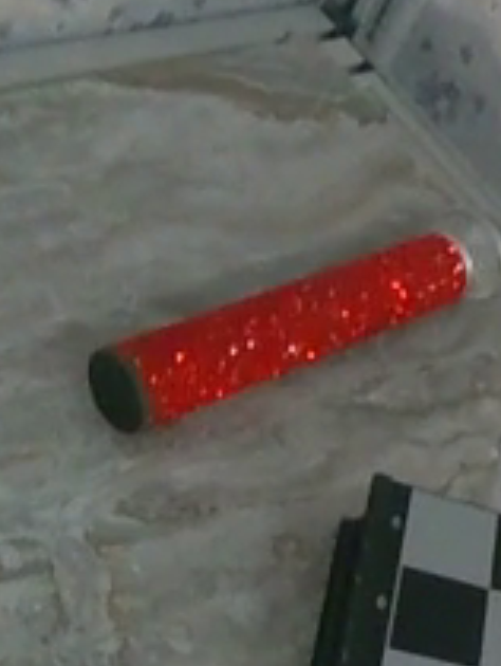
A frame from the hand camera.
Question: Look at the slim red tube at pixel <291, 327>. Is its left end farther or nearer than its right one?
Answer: Nearer.

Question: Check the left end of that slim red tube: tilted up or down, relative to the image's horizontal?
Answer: Down.

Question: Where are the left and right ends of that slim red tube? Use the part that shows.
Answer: <96, 403> and <467, 258>

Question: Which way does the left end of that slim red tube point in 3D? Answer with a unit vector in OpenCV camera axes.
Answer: x=-0.77, y=0.32, z=-0.55

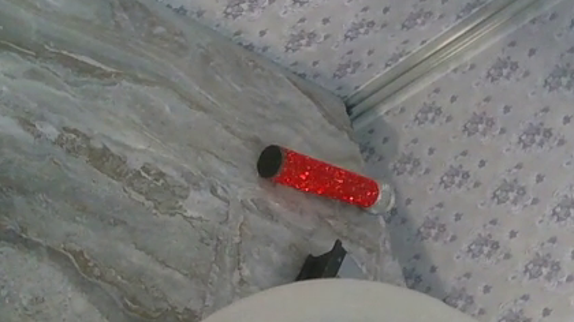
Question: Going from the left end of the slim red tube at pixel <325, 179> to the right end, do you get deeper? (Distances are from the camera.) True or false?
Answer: True.

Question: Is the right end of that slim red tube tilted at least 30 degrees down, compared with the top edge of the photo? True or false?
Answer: False.

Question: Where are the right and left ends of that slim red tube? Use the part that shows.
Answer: <392, 202> and <258, 157>

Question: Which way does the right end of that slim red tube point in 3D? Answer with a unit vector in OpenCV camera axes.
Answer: x=0.67, y=0.23, z=0.71

